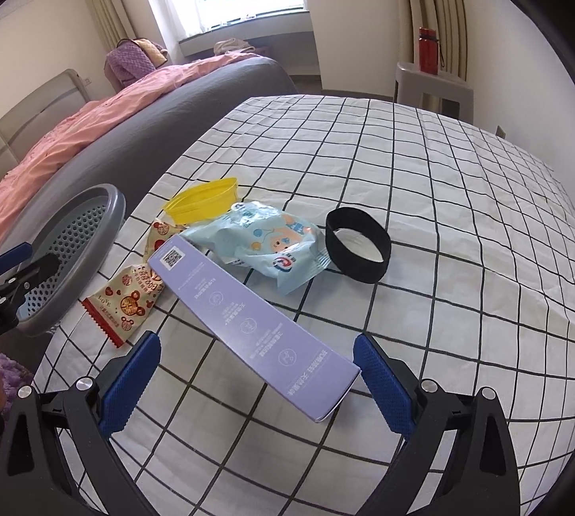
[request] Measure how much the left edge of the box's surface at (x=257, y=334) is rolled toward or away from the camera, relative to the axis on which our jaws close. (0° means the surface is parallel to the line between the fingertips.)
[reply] Away from the camera by 11°
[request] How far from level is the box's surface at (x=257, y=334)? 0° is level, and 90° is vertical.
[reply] 1°
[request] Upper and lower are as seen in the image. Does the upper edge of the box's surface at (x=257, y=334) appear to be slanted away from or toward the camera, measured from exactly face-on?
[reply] Away from the camera
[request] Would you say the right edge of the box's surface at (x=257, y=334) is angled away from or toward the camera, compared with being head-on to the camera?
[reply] Toward the camera
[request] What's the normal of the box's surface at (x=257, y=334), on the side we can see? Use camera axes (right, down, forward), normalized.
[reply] x=-0.09, y=-0.59, z=-0.80
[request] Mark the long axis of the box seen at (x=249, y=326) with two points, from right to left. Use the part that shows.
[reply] (x=340, y=401) and (x=162, y=244)
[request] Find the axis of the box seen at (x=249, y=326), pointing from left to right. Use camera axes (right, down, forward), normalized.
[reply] x=0.76, y=0.48, z=-0.44
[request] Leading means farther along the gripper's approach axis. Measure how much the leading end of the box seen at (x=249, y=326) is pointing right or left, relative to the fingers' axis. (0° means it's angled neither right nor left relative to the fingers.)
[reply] Left by 48°
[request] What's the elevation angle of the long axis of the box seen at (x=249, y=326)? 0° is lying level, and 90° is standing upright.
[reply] 0°
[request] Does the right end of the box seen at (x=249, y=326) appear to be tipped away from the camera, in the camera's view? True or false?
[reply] False
